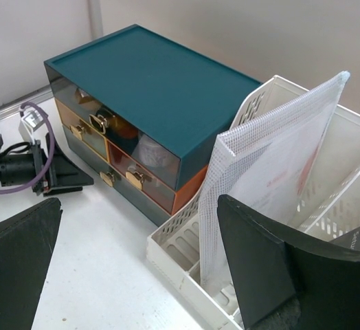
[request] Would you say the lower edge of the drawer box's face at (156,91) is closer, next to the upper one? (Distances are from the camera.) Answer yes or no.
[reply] yes
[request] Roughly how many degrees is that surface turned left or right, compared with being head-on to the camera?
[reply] right by 4 deg
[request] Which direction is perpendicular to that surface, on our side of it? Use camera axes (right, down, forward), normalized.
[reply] (0.11, -0.64, -0.76)
